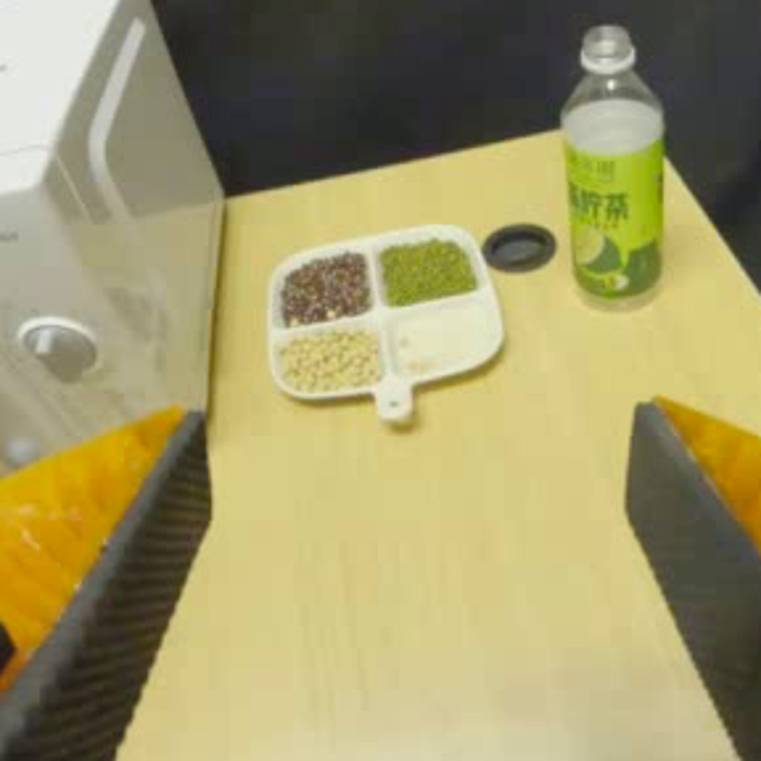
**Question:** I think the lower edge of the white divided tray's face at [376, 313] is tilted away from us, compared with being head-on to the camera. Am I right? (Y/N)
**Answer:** N

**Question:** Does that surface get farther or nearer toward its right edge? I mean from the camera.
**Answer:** Nearer

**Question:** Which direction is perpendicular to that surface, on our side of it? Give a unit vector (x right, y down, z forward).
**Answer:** [-0.23, -0.60, -0.77]

